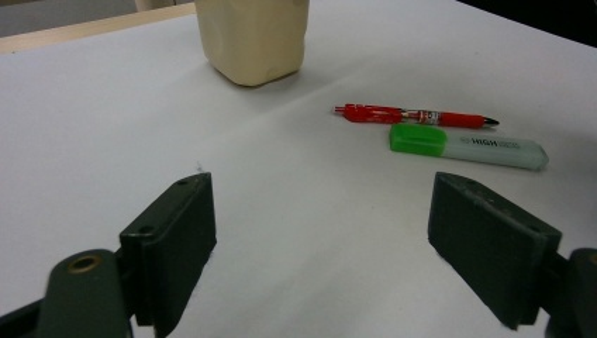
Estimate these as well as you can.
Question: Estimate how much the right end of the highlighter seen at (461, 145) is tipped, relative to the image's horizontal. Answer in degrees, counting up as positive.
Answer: -7

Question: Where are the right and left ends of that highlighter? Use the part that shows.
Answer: (549, 157) and (389, 136)

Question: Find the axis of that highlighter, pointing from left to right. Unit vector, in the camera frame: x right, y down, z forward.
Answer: (0.99, 0.13, -0.06)

